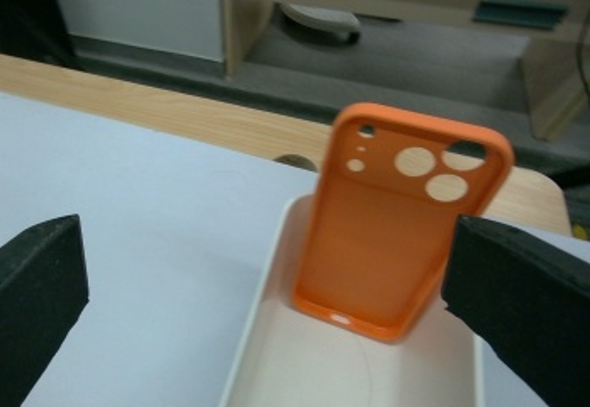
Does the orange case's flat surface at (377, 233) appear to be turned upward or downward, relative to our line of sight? downward
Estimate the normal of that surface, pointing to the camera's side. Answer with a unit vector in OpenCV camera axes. [-0.20, 0.59, -0.78]
